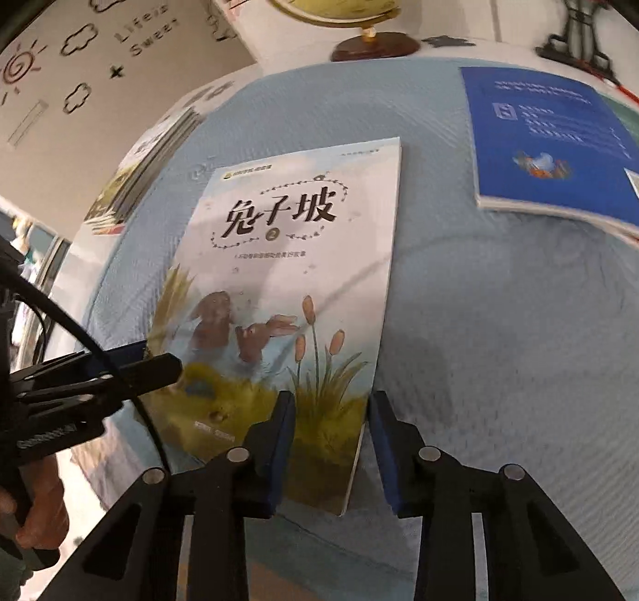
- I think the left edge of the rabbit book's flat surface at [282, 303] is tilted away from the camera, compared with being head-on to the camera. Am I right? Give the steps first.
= Normal (right, down, forward): x=-0.36, y=-0.38, z=-0.85
Result: Yes
